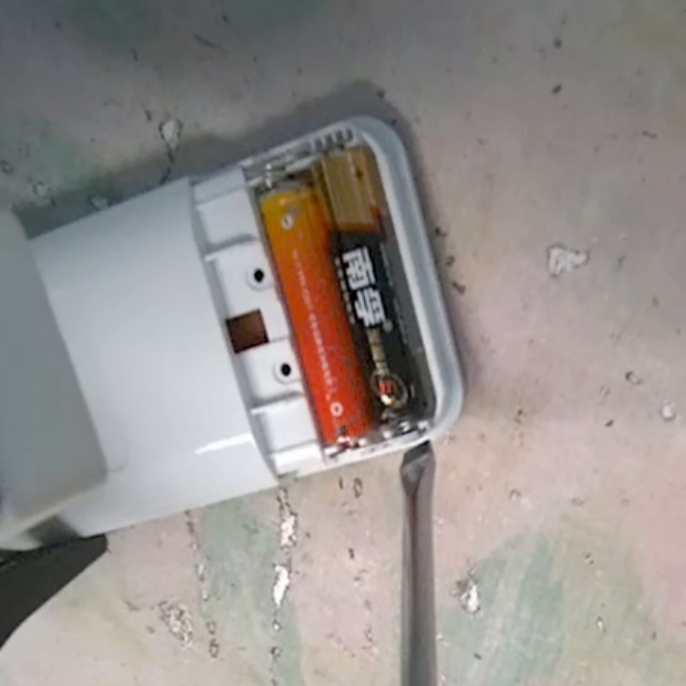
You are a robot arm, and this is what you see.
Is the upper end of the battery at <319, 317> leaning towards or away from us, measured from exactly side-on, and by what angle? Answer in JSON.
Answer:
{"direction": "away", "degrees": 2}
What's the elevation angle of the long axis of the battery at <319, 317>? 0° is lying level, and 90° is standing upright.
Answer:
3°
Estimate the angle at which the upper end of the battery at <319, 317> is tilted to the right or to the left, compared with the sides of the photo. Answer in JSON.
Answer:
{"direction": "left", "degrees": 15}
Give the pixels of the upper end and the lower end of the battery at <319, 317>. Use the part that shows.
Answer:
<283, 183> and <352, 443>
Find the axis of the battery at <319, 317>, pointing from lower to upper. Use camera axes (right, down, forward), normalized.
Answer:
x=-0.27, y=-0.96, z=0.00
